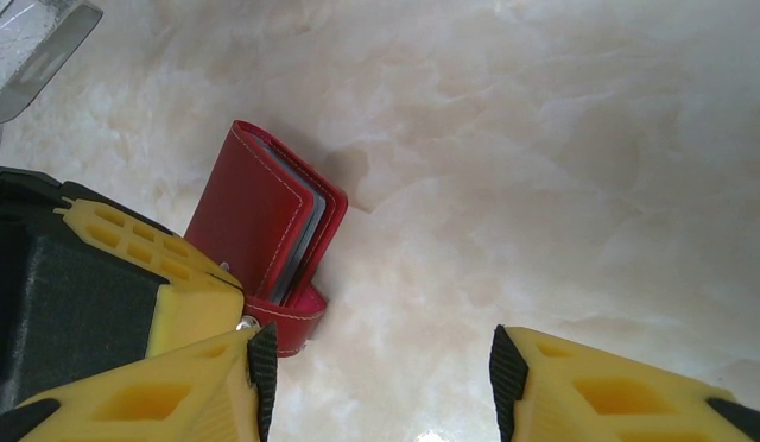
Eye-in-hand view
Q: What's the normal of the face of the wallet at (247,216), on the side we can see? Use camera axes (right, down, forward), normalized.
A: (-0.65, -0.11, -0.75)
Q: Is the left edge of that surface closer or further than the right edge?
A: further
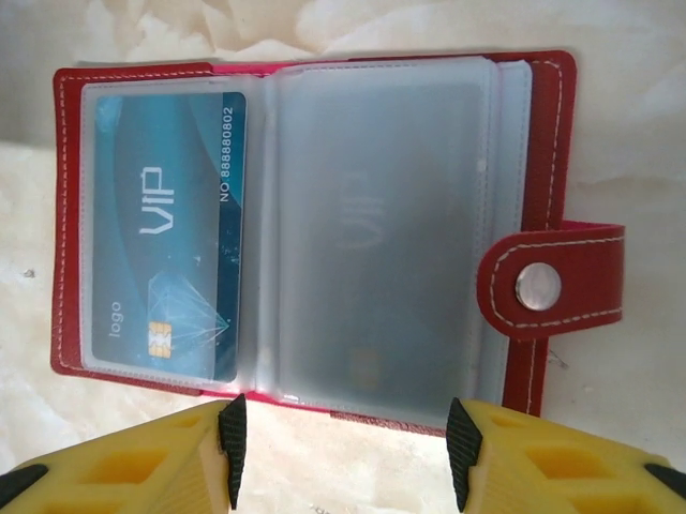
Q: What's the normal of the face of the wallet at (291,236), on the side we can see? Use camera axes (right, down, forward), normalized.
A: (-0.26, 0.08, -0.96)
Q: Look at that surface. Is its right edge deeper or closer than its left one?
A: closer
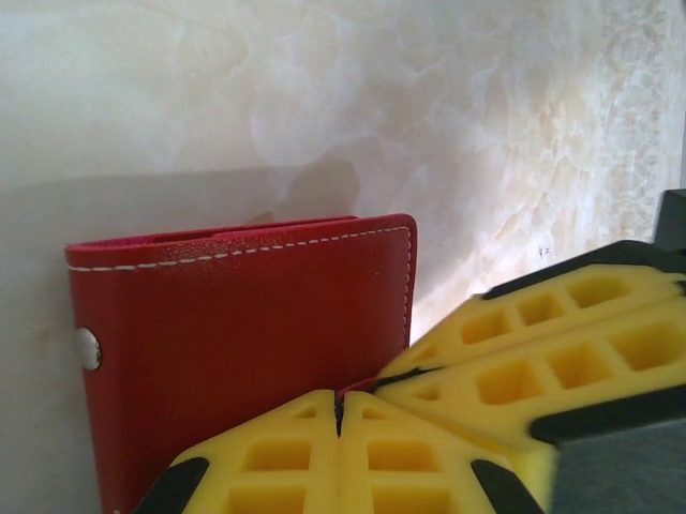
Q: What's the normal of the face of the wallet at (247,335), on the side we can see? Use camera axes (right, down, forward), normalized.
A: (0.67, 0.18, -0.72)
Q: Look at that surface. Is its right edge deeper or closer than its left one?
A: deeper
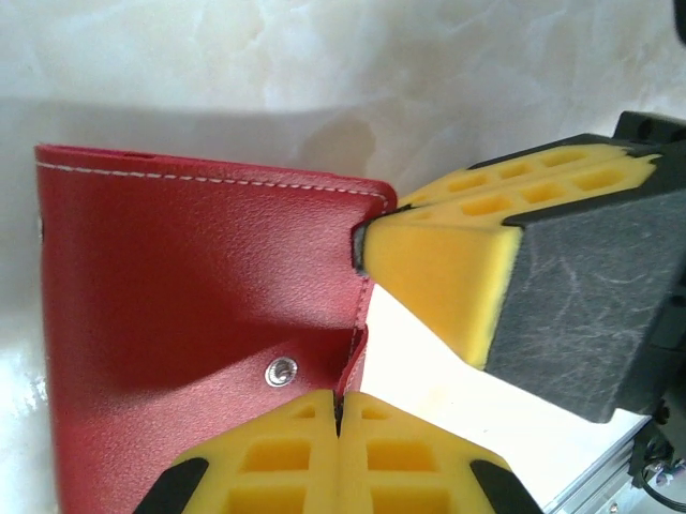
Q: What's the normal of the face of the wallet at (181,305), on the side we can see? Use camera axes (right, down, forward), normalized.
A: (0.43, 0.34, -0.84)
